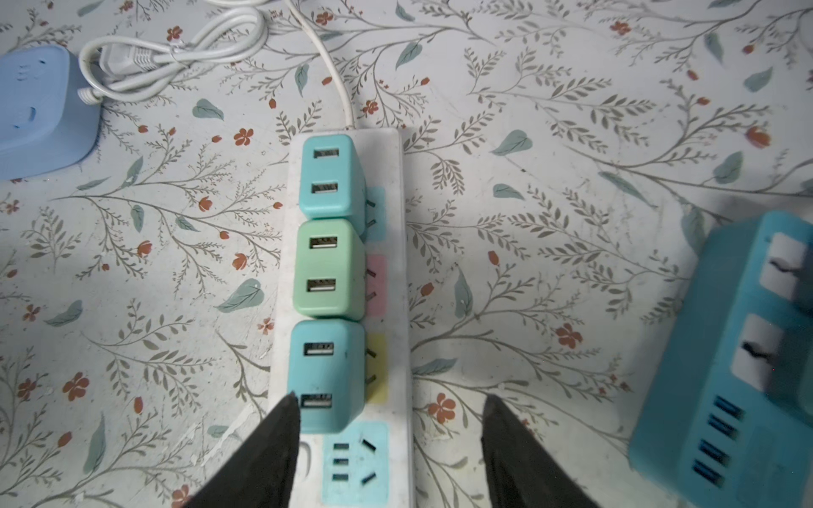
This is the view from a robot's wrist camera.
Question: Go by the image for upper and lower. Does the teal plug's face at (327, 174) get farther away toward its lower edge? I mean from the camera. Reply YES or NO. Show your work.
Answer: Normal (right, down, forward): [-0.01, -0.29, -0.96]
Result: NO

